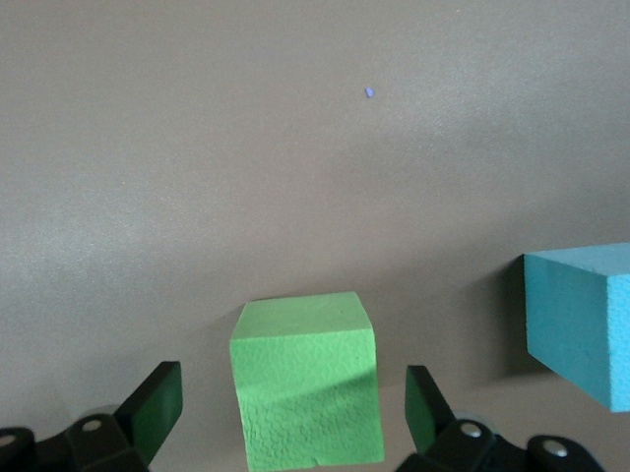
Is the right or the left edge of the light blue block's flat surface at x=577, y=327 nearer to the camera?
The right edge.

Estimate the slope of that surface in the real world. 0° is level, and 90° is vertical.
88°.

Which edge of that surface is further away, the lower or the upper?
The lower edge.

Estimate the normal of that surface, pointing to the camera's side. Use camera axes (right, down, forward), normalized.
(-0.99, 0.09, 0.04)

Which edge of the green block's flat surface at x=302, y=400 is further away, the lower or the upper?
The lower edge.

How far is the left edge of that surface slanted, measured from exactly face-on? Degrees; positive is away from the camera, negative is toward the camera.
2

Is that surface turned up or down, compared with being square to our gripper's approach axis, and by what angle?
1° down.

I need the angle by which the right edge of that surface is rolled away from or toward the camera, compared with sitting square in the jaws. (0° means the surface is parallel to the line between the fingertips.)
1° away from the camera.

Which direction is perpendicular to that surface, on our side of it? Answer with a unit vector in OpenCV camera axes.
(0.01, 0.10, -1.00)

